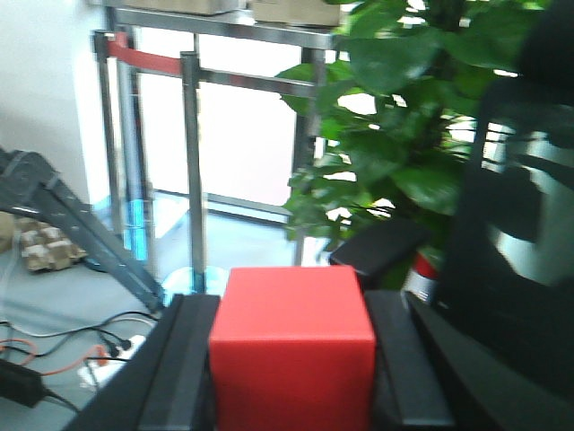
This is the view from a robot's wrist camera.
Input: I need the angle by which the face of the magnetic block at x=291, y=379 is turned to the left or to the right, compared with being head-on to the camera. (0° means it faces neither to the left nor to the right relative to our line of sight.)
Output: To the left by 1 degree
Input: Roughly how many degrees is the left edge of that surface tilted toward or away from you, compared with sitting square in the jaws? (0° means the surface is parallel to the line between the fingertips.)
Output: Away from me by 2 degrees
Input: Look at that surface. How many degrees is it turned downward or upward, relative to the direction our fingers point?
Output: Upward by 2 degrees
